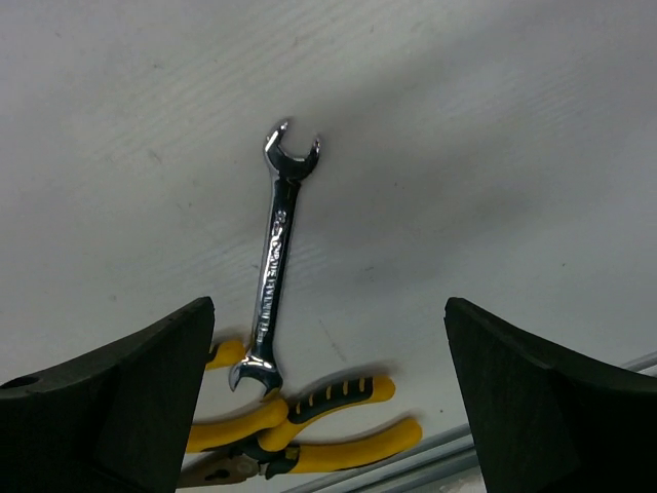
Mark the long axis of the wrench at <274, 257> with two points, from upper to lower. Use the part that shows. <296, 122> and <252, 397>
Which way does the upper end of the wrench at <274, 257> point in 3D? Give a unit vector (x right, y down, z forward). x=0.19, y=-0.92, z=-0.34
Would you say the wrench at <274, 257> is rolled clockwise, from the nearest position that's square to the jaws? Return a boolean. true
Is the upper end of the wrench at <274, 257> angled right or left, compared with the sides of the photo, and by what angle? right by 9 deg
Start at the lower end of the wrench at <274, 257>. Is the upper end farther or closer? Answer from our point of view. closer
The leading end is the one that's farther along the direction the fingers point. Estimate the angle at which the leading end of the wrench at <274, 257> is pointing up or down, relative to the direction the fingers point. up by 62 deg
